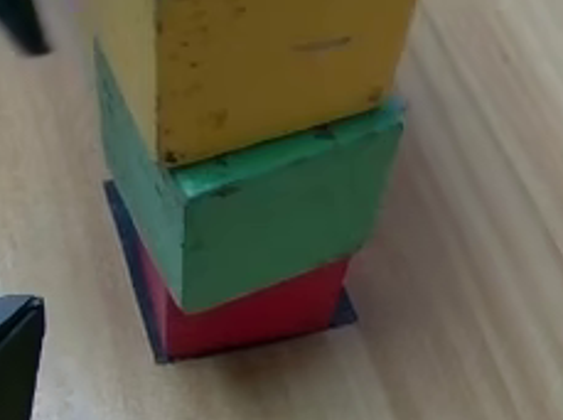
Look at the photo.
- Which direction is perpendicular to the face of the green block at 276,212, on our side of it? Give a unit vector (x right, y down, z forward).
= (0.43, 0.76, -0.49)
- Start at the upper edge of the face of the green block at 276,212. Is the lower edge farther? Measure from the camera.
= yes
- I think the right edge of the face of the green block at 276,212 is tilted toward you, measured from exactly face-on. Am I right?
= no
